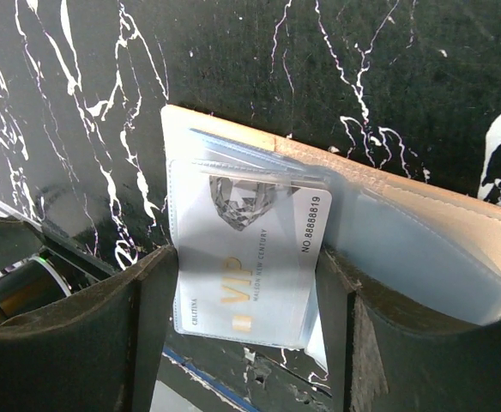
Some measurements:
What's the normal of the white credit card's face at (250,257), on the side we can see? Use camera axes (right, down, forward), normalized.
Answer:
[-0.09, 0.50, -0.86]
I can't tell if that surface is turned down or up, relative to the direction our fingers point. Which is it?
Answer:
Up.
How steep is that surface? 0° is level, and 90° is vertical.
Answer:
31 degrees.
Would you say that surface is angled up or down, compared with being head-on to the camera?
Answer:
Down.
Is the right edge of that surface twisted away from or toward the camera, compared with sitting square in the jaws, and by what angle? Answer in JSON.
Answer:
{"direction": "toward", "degrees": 4}
